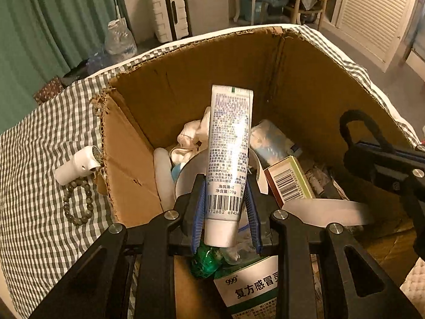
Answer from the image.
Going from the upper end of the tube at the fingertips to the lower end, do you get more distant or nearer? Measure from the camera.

nearer

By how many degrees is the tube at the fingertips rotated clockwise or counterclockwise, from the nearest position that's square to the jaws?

6 deg clockwise

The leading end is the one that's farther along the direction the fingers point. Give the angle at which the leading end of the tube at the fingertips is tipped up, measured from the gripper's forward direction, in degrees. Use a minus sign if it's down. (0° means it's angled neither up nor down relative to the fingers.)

50

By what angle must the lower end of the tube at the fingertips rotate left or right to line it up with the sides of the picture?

turn it 5 deg right

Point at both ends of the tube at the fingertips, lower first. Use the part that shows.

(219, 247) and (233, 86)

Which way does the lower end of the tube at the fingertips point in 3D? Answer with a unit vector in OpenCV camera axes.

[-0.11, 0.96, -0.27]

